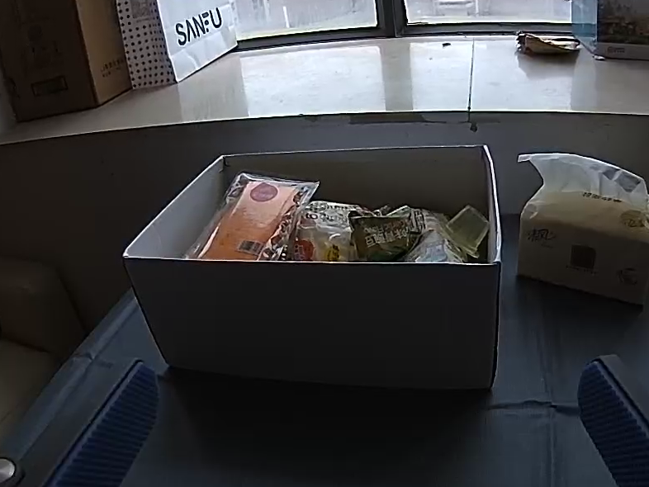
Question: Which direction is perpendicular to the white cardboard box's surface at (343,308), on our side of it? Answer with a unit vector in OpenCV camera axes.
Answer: [-0.23, 0.53, -0.82]

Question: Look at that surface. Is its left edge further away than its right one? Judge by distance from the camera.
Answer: yes

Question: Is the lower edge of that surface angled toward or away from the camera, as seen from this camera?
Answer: away

